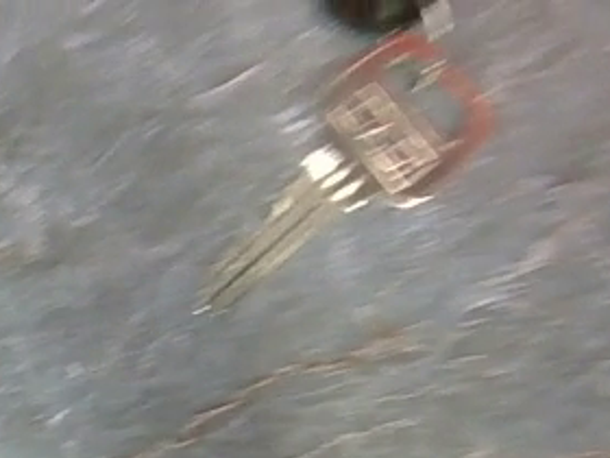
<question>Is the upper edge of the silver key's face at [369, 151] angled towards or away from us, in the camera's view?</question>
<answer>away</answer>
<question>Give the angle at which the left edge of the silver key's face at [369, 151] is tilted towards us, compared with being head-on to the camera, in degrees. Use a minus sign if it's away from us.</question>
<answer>6</answer>
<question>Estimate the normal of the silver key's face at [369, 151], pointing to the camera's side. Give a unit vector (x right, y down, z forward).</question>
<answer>x=0.05, y=-0.24, z=-0.97</answer>
